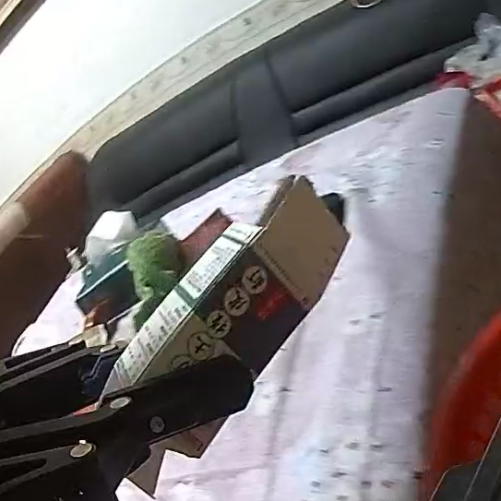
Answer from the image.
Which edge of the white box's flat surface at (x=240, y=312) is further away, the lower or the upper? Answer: Lower
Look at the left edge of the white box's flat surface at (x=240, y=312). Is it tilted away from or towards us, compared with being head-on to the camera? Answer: Towards
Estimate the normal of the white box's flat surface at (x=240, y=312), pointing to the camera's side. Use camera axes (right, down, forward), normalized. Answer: [0.45, 0.17, -0.88]
